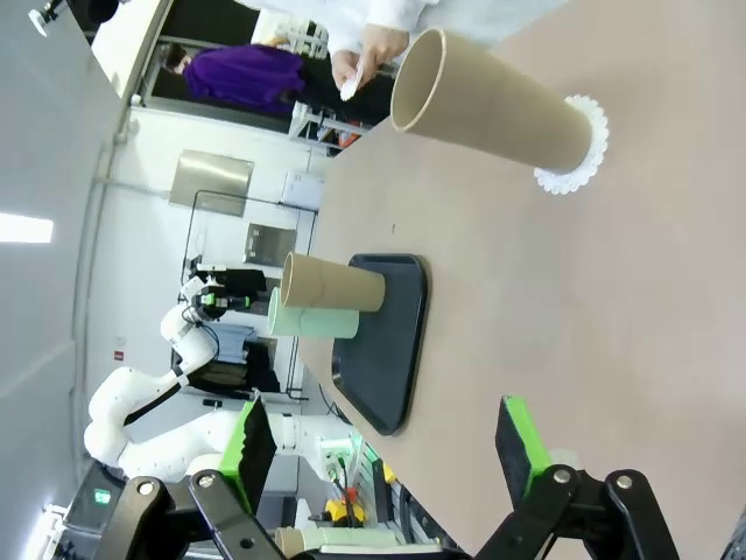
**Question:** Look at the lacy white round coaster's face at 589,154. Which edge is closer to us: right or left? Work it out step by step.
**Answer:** Normal (right, down, forward): [-0.92, -0.14, -0.36]
Result: The right edge

